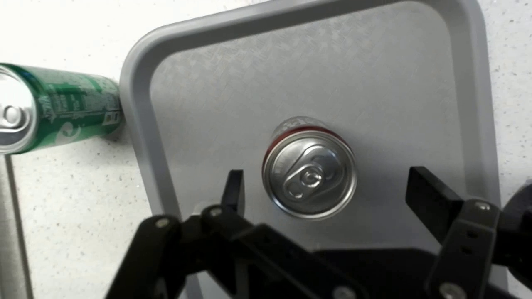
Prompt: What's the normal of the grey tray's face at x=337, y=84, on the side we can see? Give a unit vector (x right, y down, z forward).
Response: (-0.05, 0.18, -0.98)

